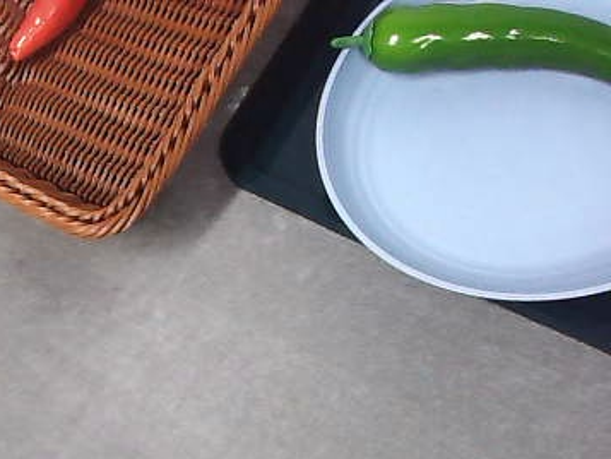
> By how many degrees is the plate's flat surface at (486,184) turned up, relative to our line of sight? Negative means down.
28
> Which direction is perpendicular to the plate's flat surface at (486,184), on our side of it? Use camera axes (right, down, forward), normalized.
(-0.11, -0.44, -0.89)
